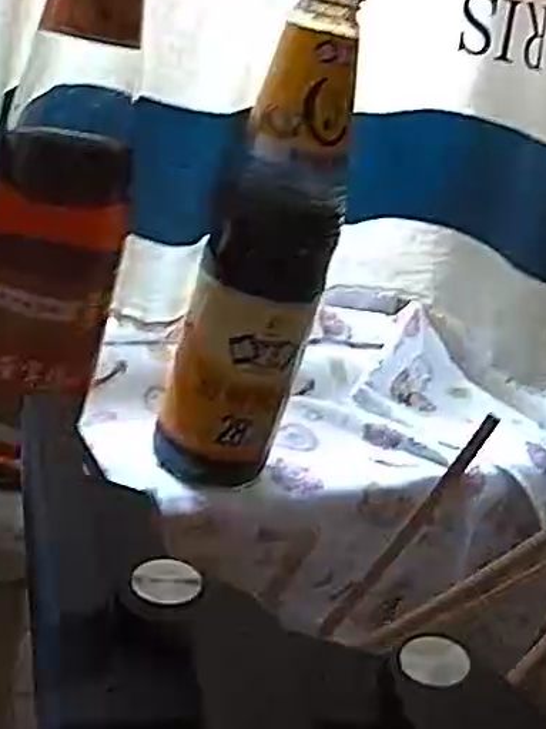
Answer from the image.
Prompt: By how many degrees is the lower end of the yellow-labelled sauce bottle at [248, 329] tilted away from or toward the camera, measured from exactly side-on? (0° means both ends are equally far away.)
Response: away from the camera by 20°

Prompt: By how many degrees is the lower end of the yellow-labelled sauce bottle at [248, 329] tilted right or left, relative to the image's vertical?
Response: left by 16°

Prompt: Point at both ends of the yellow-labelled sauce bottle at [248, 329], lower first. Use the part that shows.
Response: [200, 484] and [290, 172]

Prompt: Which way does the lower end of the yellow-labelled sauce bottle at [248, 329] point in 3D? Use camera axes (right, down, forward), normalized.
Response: x=-0.27, y=0.90, z=0.35

